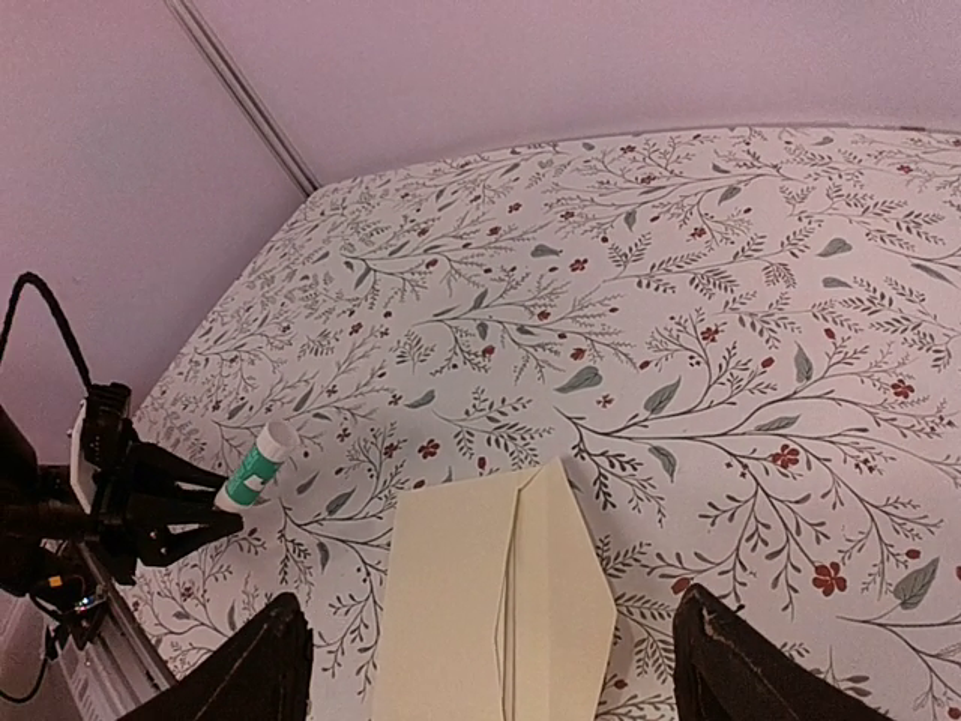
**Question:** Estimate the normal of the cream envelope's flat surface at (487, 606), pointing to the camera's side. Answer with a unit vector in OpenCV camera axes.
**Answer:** [-0.41, -0.61, -0.67]

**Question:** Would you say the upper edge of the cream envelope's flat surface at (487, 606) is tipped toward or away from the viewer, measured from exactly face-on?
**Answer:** away

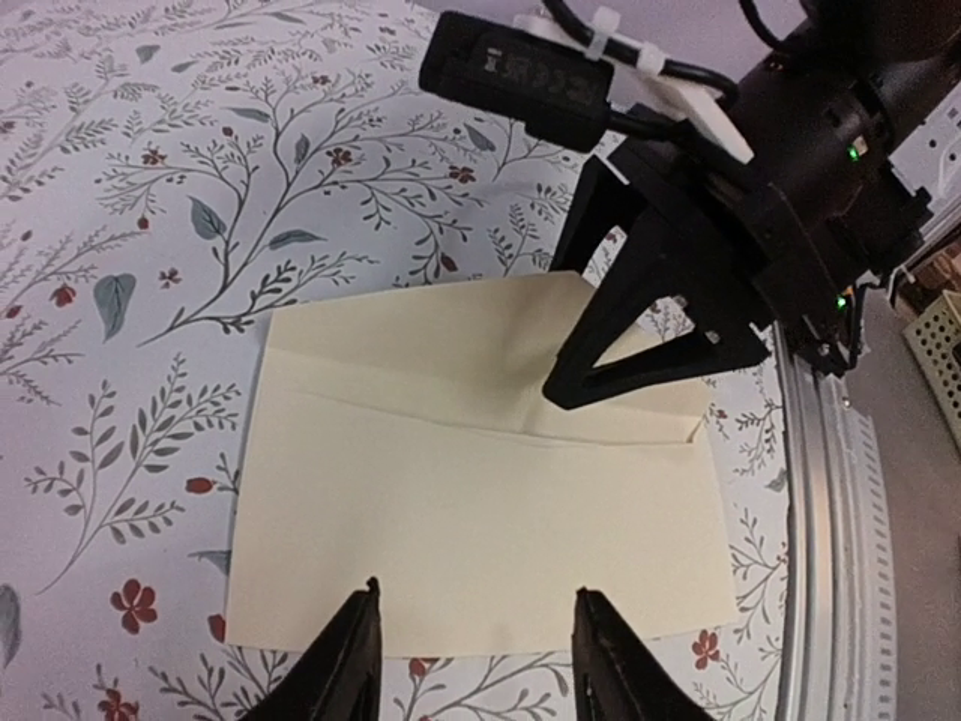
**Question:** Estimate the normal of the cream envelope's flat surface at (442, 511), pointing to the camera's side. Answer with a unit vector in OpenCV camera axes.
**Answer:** [0.36, -0.50, -0.79]

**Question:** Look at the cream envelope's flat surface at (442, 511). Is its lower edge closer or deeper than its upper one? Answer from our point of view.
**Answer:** closer

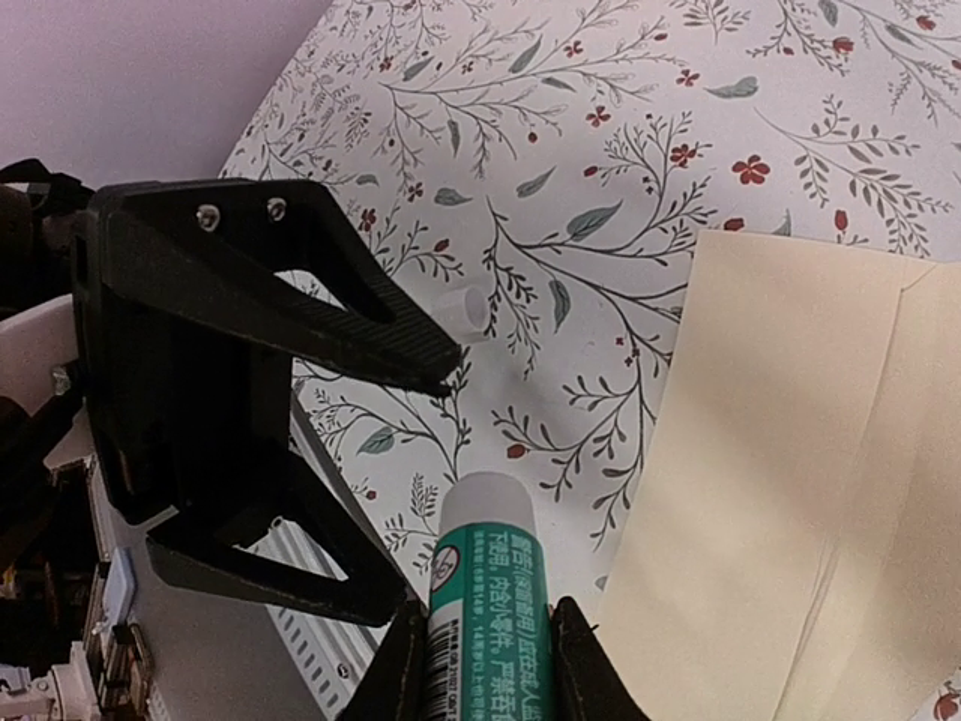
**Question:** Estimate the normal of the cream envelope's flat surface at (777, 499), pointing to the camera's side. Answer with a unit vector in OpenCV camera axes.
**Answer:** [-0.57, -0.19, -0.80]

